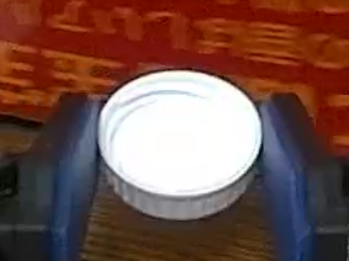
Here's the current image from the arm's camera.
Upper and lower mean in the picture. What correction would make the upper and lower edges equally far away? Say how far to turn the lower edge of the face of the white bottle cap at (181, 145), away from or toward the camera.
turn it 31° away from the camera
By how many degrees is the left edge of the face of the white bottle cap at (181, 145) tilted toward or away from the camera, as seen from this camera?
2° away from the camera
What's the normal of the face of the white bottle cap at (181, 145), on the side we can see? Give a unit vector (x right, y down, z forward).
x=-0.03, y=-0.53, z=-0.85
